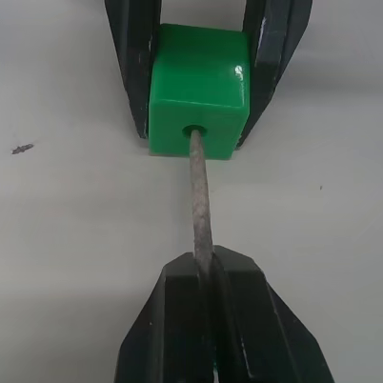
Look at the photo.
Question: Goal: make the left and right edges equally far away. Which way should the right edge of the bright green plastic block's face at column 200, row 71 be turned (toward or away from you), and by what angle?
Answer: Turn it 8 degrees toward me

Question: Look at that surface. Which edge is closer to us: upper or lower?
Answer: Lower

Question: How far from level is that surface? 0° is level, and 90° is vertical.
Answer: 9 degrees

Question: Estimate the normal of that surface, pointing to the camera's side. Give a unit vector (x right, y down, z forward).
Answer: (0.09, -0.30, -0.95)

